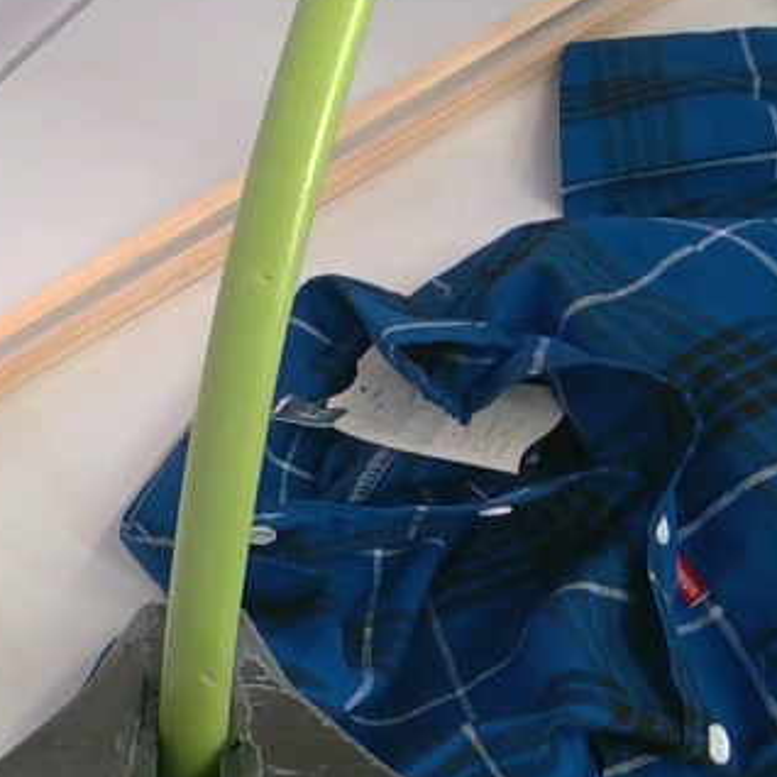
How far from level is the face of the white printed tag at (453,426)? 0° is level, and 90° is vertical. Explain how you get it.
Normal (right, down, forward): x=-0.33, y=-0.57, z=-0.75
Up: x=-0.09, y=-0.60, z=-0.79
Result: 14°
